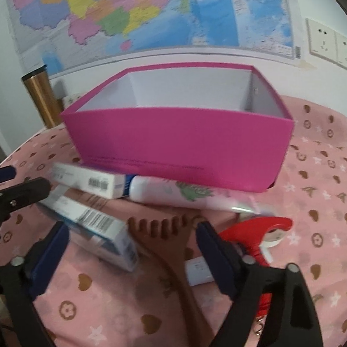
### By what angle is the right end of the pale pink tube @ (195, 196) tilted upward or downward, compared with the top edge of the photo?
8 deg downward.

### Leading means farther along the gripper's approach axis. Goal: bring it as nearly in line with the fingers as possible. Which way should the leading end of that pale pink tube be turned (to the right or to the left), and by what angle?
Turn it 67 deg to the right.

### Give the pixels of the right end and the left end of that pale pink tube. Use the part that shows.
(260, 205) and (129, 187)

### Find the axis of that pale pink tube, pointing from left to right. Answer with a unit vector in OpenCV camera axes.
[0.98, 0.12, -0.14]

